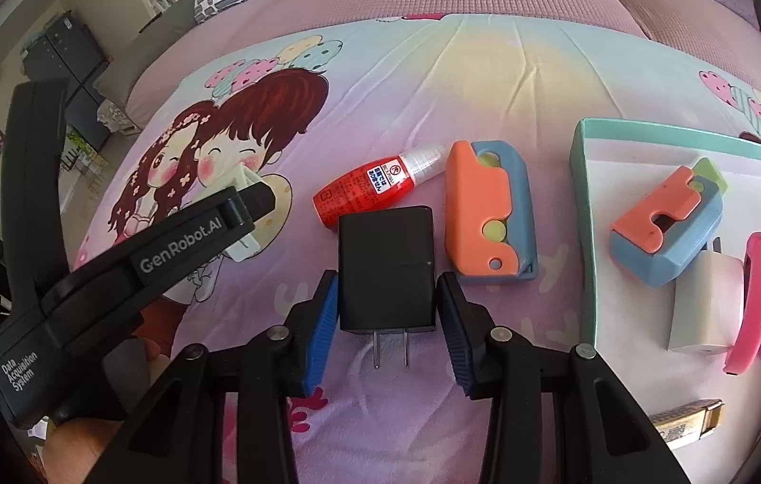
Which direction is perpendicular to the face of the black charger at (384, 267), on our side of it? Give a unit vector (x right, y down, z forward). (-0.16, -0.33, -0.93)
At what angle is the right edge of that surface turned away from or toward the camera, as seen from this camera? 9° toward the camera
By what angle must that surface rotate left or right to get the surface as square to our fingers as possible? Turn it 11° right
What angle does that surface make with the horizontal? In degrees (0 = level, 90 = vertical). 7°
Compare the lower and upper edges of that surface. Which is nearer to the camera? The lower edge
